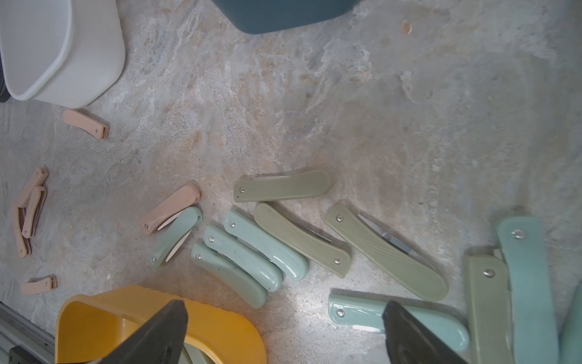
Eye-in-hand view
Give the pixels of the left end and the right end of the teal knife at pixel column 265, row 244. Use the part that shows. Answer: column 226, row 215 and column 306, row 274
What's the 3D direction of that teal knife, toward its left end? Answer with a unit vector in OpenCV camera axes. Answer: [-0.84, -0.46, 0.30]
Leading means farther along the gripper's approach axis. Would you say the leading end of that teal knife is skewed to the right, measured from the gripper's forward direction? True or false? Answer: False
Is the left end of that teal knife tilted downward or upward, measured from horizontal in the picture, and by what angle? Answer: Up by 36 deg
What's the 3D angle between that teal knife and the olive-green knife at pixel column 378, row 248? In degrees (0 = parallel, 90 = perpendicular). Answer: 8 deg
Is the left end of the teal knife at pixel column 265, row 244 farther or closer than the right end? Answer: Farther
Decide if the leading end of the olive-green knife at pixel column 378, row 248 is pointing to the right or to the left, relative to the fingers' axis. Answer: Left
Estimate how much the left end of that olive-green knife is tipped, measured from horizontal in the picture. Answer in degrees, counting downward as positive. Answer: -39
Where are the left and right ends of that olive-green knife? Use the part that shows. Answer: column 329, row 209 and column 442, row 299
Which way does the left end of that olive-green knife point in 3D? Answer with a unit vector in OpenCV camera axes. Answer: [-0.76, -0.57, 0.31]
